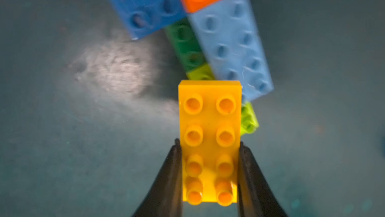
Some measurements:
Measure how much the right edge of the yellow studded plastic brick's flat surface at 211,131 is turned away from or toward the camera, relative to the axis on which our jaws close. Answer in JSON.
{"direction": "none", "degrees": 0}
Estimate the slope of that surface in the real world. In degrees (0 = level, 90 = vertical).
14 degrees
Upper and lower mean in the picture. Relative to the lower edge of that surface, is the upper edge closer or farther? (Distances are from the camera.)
Closer
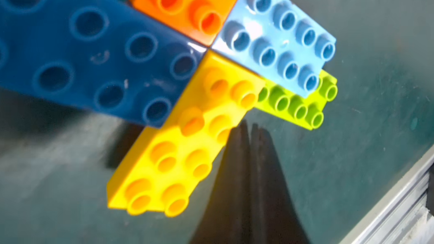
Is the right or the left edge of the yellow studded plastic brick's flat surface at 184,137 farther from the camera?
The right edge
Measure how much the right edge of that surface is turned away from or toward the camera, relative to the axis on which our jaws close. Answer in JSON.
{"direction": "away", "degrees": 27}
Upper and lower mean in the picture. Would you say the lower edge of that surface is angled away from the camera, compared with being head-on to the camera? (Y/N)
Y
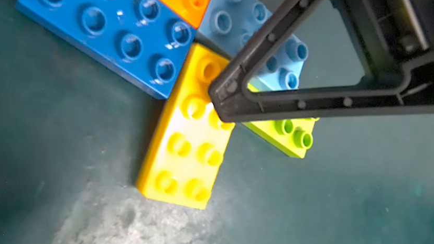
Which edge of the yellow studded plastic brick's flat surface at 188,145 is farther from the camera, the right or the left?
The right edge
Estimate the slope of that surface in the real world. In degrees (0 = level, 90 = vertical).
10 degrees
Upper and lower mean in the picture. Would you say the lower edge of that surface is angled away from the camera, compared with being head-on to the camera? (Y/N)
Y
